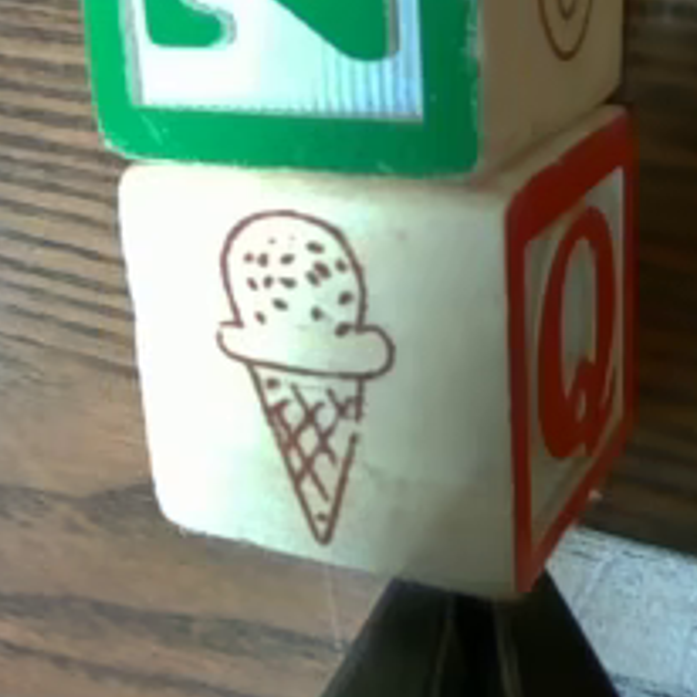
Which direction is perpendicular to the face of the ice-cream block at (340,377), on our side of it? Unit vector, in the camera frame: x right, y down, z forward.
(-0.44, 0.38, -0.82)

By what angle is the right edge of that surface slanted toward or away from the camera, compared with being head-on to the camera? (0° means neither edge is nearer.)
toward by 29°

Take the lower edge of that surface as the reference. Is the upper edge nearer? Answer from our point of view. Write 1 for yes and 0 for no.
1

